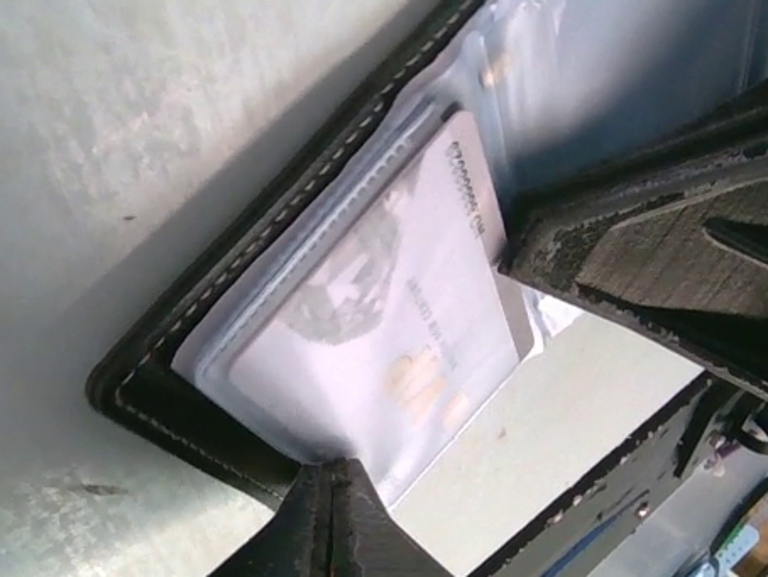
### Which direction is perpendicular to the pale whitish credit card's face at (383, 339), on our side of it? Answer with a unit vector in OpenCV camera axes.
x=0.67, y=0.45, z=-0.59

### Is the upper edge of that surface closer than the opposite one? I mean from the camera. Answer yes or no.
yes

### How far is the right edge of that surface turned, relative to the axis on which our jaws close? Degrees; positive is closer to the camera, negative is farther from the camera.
-40

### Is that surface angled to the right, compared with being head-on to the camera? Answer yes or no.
yes

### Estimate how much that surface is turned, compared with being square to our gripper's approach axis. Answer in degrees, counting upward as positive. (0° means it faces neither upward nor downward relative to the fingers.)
7

